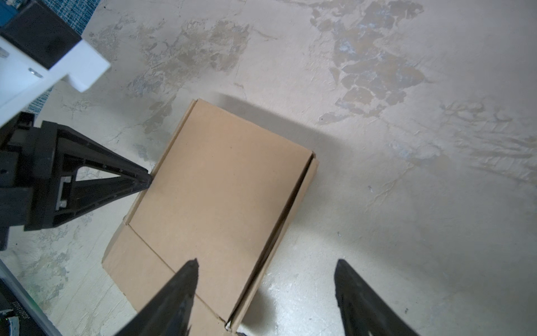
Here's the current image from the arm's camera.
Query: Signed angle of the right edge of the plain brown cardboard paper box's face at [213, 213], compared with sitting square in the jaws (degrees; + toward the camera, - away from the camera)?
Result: 17
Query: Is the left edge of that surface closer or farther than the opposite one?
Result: farther
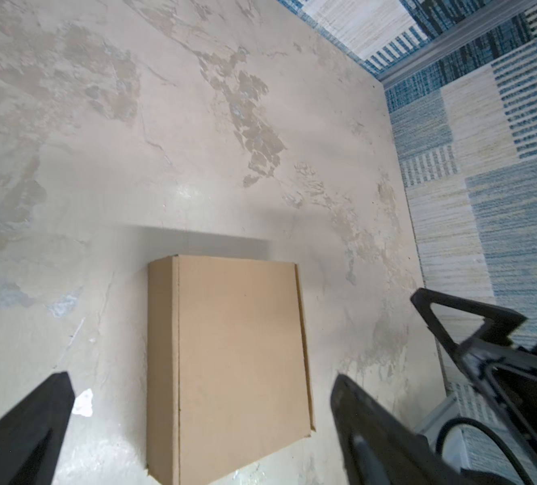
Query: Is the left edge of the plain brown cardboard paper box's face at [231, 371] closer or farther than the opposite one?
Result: closer
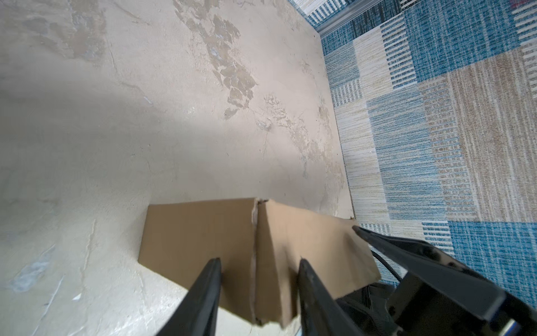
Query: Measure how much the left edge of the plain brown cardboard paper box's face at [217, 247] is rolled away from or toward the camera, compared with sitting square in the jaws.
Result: 43° away from the camera
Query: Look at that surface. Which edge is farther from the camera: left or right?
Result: the left edge
